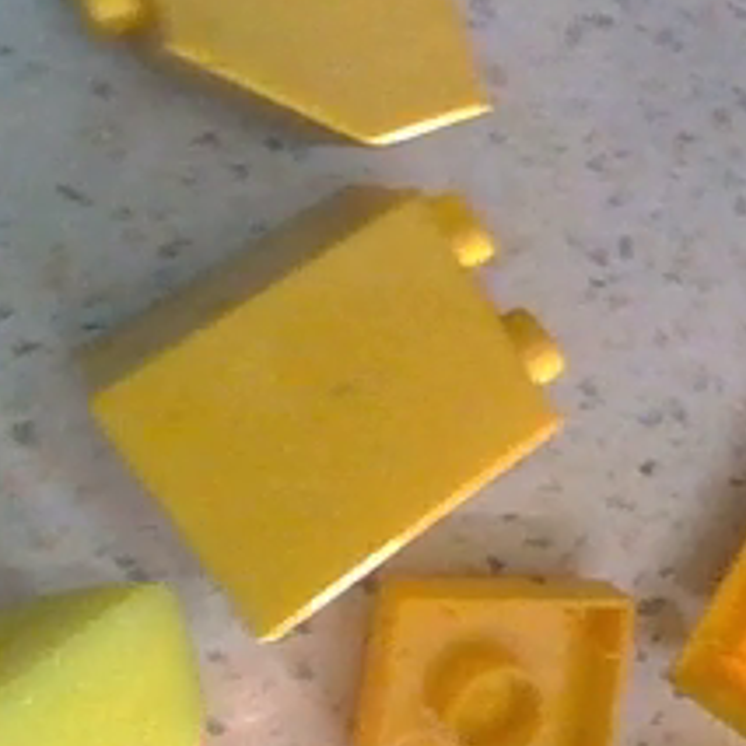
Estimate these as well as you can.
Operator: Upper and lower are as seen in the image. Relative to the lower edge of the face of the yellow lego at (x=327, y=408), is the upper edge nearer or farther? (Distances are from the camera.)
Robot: nearer
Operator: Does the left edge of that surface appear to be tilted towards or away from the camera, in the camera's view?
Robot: towards
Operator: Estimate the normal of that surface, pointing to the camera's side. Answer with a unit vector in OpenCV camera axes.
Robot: x=0.20, y=0.14, z=-0.97
